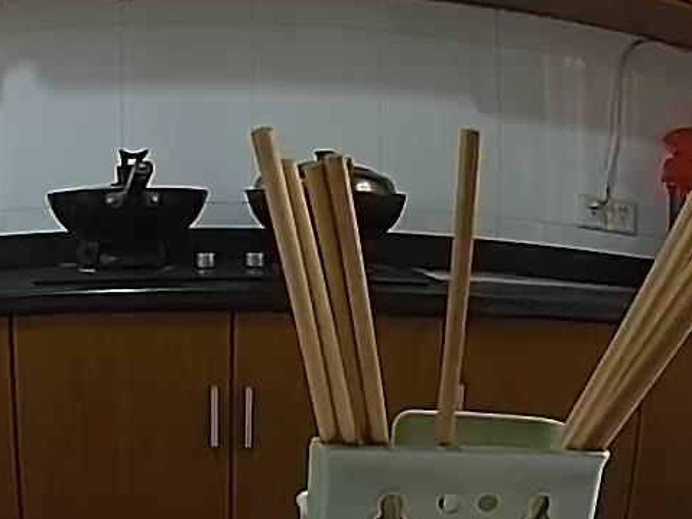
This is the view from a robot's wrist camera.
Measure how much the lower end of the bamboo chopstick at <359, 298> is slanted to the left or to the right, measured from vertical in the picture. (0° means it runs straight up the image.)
9 degrees right.
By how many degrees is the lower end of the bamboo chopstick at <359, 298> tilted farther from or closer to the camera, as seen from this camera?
28 degrees farther.
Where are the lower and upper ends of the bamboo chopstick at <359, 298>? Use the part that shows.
<381, 444> and <333, 154>
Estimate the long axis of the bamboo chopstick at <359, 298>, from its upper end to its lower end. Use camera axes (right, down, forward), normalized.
x=0.14, y=0.89, z=0.42
